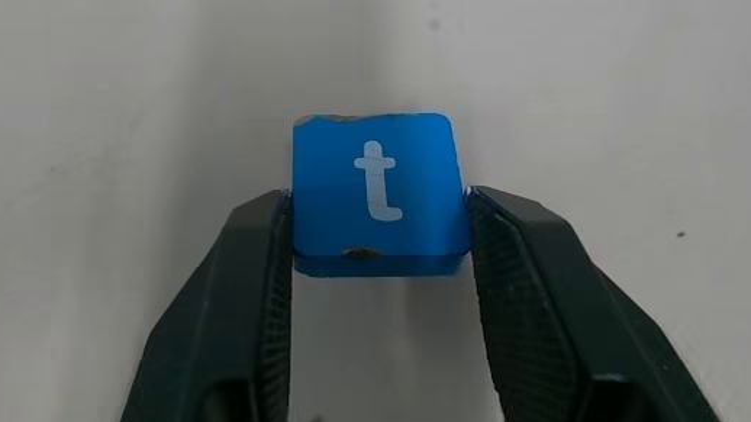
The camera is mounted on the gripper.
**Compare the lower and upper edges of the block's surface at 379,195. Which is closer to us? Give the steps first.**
Normal (right, down, forward): (0.09, -0.42, -0.90)
Result: Lower

